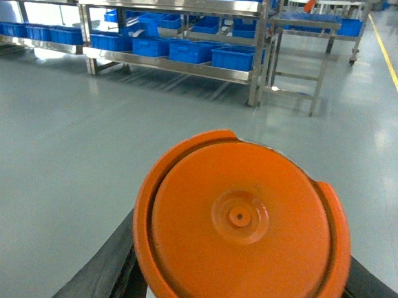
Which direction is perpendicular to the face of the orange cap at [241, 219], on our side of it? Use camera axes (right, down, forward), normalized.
x=0.06, y=-0.15, z=-0.99
